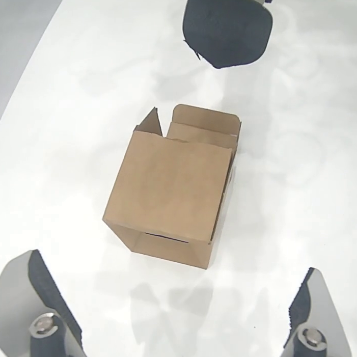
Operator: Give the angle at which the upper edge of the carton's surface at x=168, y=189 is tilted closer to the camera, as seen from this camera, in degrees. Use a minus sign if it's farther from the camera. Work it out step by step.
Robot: Normal (right, down, forward): (-0.06, -0.53, -0.85)
Result: -29
